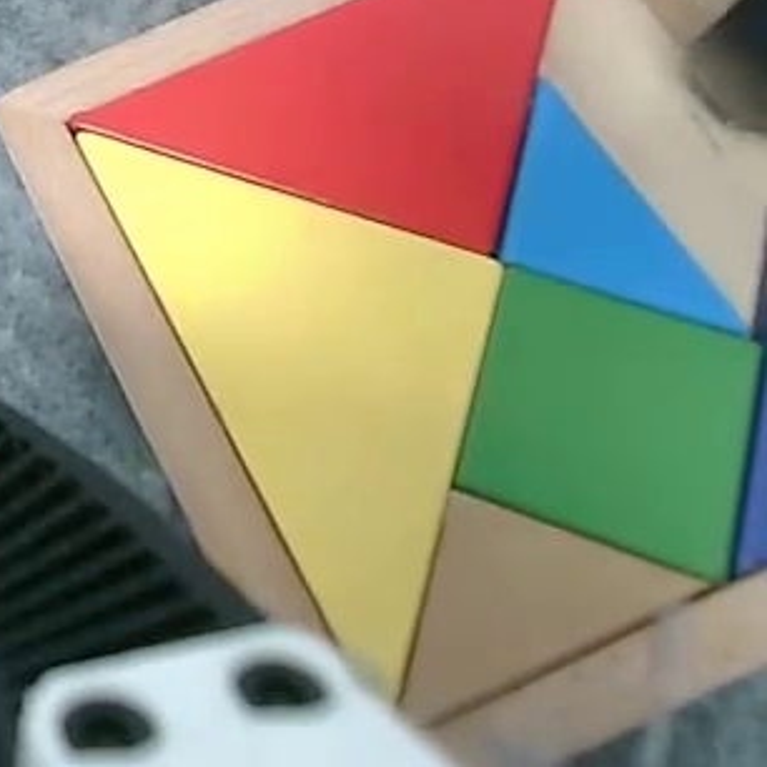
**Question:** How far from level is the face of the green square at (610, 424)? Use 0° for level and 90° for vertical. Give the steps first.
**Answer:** Normal (right, down, forward): (0.20, -0.23, -0.95)
Up: (0.20, -0.23, -0.95)
Result: 1 degree.

